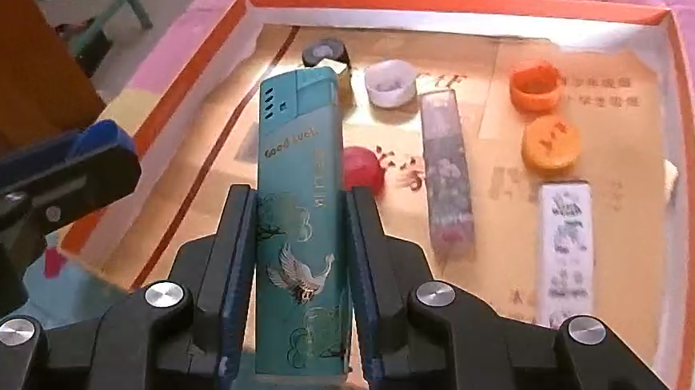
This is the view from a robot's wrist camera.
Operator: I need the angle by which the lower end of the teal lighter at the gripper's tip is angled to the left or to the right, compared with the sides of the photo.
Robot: 1° right
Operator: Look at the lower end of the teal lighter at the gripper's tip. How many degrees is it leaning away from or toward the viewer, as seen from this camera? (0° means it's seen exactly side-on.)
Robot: 14° toward
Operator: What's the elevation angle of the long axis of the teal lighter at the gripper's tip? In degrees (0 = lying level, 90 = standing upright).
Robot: 18°
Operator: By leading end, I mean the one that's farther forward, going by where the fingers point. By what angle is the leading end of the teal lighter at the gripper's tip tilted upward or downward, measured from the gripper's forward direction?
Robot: 45° up
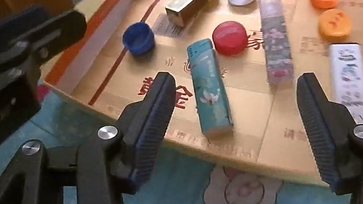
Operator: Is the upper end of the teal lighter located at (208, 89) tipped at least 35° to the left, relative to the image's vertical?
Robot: no
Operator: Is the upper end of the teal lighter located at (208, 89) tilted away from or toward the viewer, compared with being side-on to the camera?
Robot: away
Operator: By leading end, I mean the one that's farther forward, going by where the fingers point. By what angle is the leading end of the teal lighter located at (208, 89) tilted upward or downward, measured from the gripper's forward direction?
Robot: 27° up
